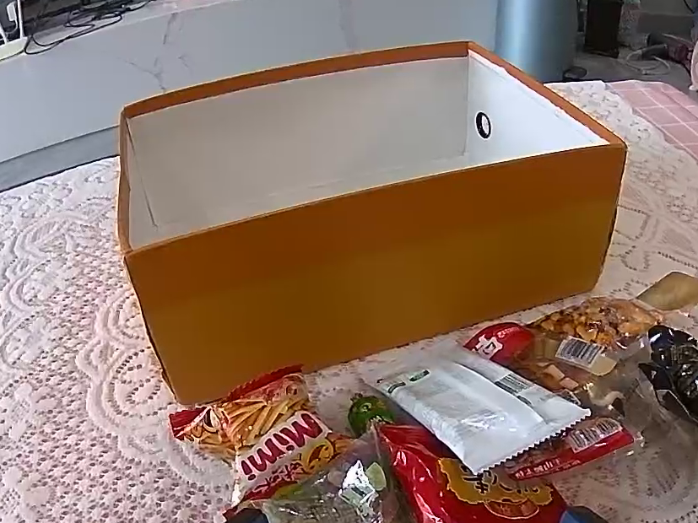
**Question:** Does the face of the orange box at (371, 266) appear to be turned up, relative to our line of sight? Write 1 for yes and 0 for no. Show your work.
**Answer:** Normal (right, down, forward): [0.31, 0.56, -0.77]
Result: 0

